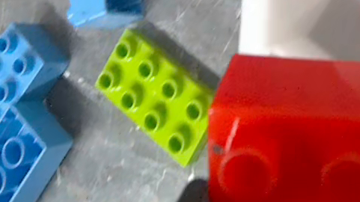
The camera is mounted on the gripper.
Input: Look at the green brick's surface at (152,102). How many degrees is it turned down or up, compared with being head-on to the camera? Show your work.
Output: Normal (right, down, forward): [-0.50, 0.07, -0.86]
Result: 5° down
